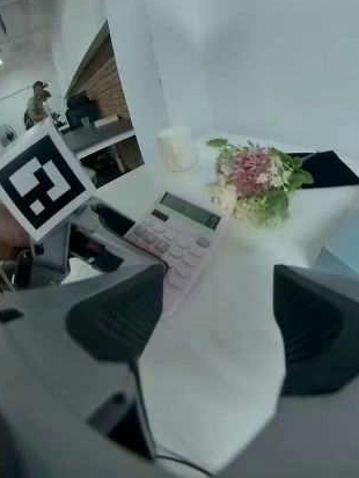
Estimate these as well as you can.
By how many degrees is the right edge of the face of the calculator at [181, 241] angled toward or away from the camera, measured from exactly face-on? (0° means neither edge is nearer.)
toward by 2 deg
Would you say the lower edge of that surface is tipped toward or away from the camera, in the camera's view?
toward
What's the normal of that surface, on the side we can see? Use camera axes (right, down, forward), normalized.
(-0.05, -0.24, -0.97)
